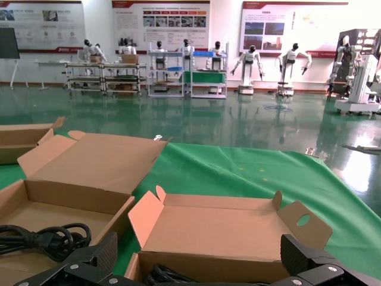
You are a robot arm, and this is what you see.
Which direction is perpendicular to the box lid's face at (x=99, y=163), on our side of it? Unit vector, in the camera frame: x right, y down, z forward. (0.01, -0.90, -0.44)
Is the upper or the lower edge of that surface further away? The upper edge.
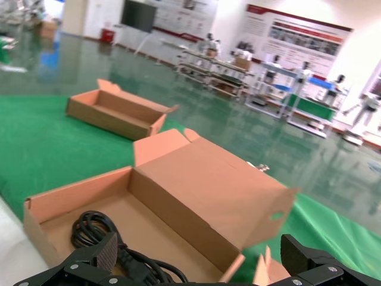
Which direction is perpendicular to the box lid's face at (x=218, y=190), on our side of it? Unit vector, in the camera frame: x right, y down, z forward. (0.24, -0.85, -0.46)
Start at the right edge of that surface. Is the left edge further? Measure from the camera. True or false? False.
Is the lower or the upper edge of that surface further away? The upper edge.
